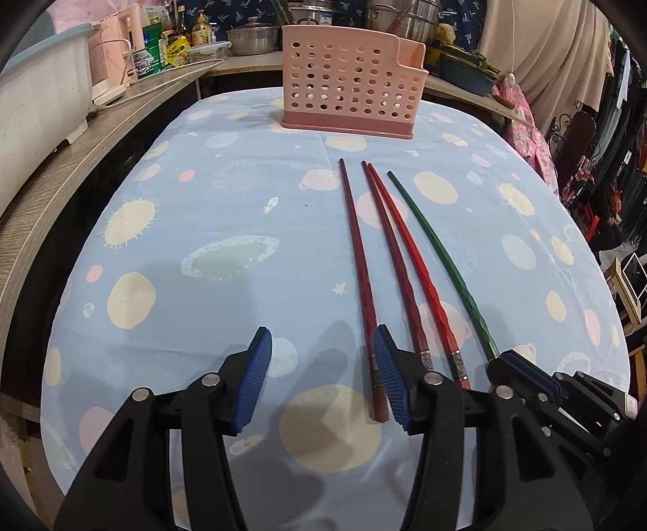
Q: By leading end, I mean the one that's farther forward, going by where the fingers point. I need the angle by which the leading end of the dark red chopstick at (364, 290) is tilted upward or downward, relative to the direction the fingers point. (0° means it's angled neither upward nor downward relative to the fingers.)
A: 40° upward
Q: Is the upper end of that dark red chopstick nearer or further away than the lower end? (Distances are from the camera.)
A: Further away
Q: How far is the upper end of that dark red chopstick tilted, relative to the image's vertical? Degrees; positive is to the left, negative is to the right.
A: 8
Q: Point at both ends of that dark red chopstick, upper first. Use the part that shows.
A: (341, 158) and (379, 422)
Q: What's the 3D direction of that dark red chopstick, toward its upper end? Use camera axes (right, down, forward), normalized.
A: (-0.05, -0.82, 0.57)
